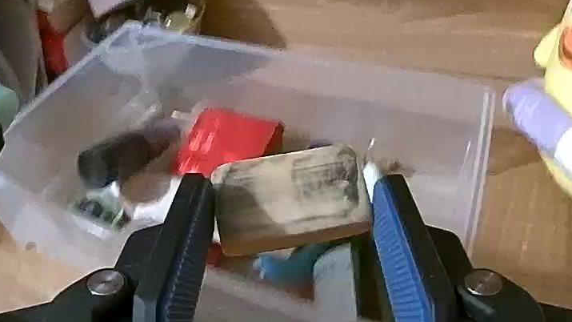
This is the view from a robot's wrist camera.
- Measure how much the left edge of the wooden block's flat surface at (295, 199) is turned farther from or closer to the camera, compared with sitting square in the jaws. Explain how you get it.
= Normal (right, down, forward): [-0.09, -0.42, -0.90]
Line between the fingertips: [1.00, 0.00, 0.00]
Result: Farther from the camera by 5 degrees
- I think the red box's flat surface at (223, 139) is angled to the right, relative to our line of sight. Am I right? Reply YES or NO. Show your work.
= Normal (right, down, forward): [-0.15, -0.56, -0.81]
Result: NO
